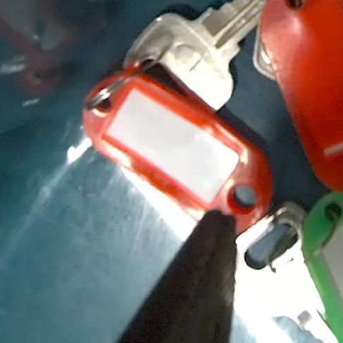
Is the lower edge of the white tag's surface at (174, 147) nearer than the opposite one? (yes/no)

No.

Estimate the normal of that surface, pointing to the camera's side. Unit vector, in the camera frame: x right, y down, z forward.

[-0.27, 0.46, -0.84]

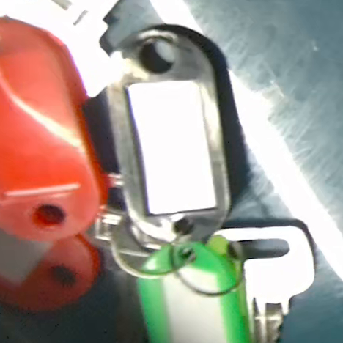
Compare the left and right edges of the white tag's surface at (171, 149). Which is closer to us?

Right.

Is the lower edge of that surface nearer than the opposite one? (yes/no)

No.

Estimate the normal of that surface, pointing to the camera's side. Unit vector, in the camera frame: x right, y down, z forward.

[-0.45, 0.43, -0.78]

